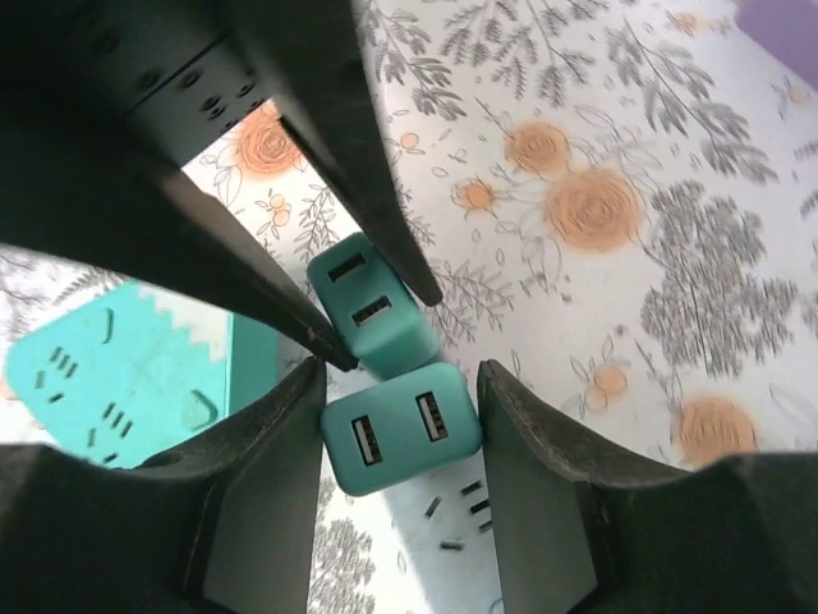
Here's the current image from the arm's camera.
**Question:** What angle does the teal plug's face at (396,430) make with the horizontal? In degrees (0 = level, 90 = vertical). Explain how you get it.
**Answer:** Normal (right, down, forward): x=-0.02, y=-0.12, z=-0.99
Up: x=-0.21, y=-0.29, z=-0.93
Result: 15°

